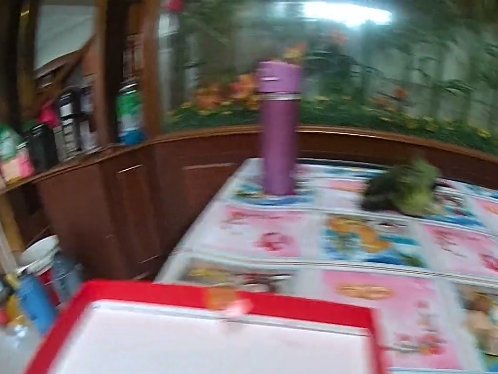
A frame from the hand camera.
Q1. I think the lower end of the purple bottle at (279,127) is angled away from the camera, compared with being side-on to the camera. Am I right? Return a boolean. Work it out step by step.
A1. Ends: lower (279,195); upper (281,60)
Axis, upper to lower (right, down, forward): (0.08, 0.93, 0.36)
Result: True

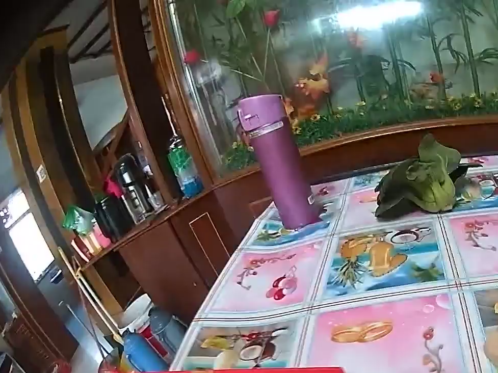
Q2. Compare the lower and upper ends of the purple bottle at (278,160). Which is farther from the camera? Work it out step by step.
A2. Ends: upper (256,93); lower (303,227)
Axis, lower to upper (right, down, forward): (-0.41, -0.89, -0.20)
Result: Lower

